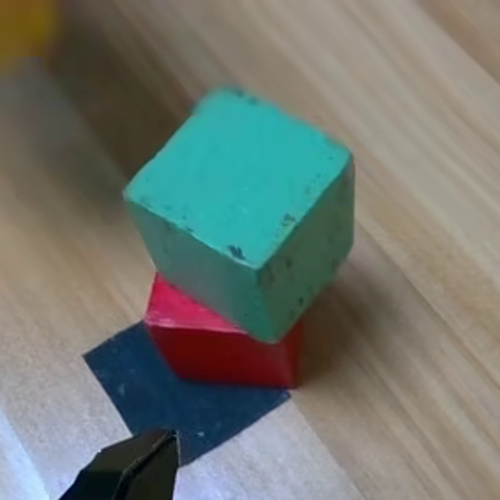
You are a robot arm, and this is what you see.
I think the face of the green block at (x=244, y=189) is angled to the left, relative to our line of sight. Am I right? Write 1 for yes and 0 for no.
1
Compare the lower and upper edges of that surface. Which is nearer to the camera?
Lower.
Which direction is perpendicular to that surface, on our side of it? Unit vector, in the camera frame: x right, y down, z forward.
(-0.17, -0.53, -0.83)
